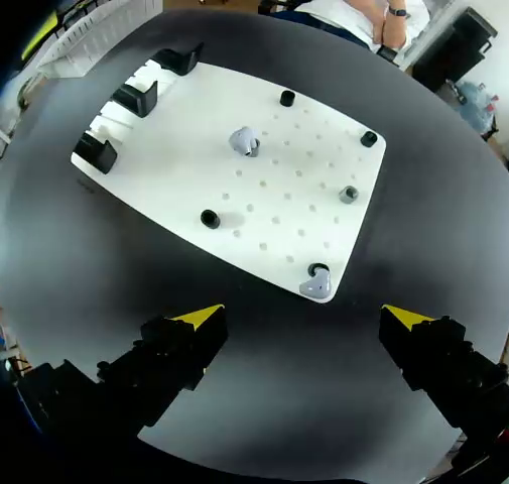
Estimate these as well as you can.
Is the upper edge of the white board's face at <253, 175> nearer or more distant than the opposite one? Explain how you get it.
Normal (right, down, forward): [0.00, -0.11, -0.99]
Result: More distant.
